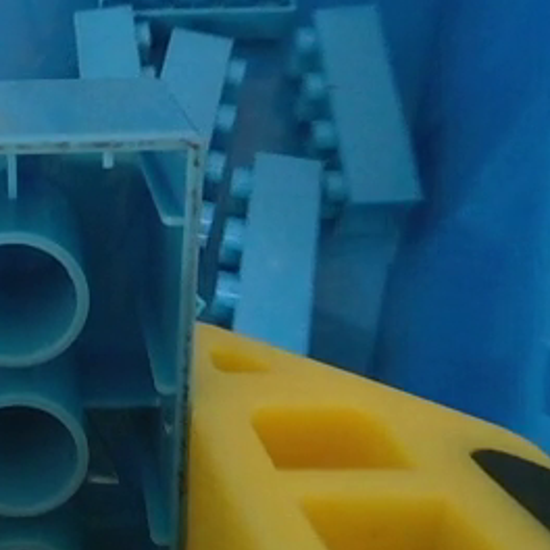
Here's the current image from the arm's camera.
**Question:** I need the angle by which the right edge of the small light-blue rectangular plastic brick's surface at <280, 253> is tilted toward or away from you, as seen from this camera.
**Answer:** 10 deg away.

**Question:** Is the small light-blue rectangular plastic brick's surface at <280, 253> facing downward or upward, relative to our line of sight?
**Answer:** Up.

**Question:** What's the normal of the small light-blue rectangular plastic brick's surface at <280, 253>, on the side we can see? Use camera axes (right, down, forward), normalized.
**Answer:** x=0.16, y=-0.21, z=-0.96

